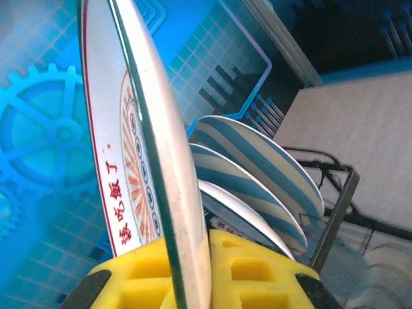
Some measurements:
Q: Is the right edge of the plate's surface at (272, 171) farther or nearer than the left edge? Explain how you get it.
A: Normal (right, down, forward): [-0.66, 0.68, -0.32]
Result: nearer
